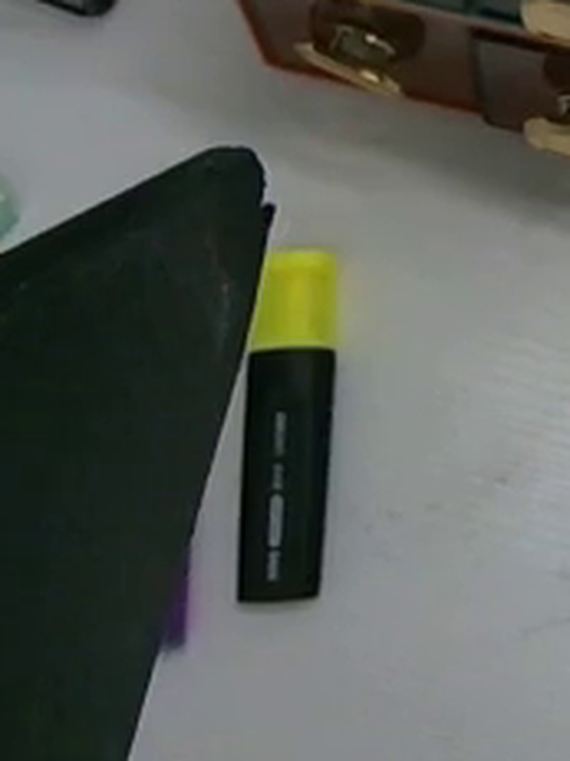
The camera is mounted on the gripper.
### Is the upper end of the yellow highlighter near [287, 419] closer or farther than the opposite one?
Farther.

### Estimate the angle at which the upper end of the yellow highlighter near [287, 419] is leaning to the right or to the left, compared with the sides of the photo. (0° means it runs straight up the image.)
Right by 4°.

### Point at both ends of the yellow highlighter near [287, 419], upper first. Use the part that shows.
[300, 251] and [274, 600]

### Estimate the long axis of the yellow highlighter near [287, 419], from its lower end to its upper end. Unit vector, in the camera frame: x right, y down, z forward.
x=0.04, y=-0.98, z=0.19

